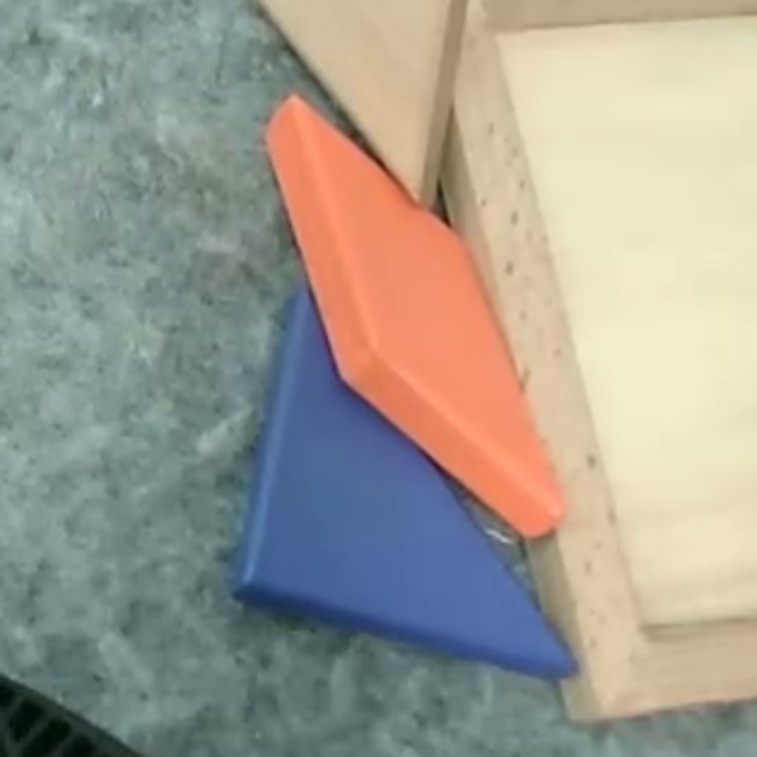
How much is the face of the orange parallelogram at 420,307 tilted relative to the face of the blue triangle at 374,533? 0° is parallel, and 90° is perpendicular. 25°
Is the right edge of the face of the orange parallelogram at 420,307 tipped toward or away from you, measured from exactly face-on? away
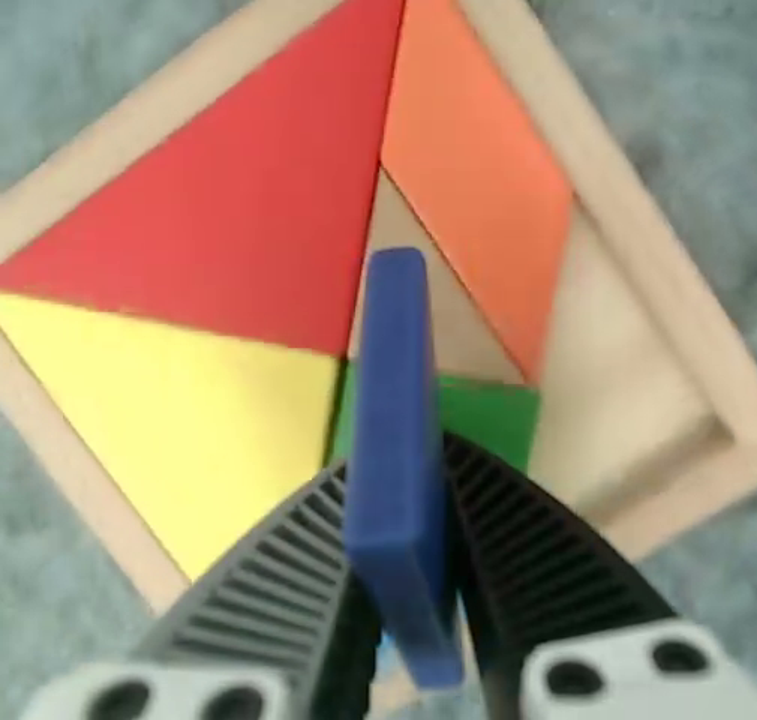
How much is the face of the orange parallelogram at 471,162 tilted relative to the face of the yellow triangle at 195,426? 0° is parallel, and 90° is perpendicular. 3°
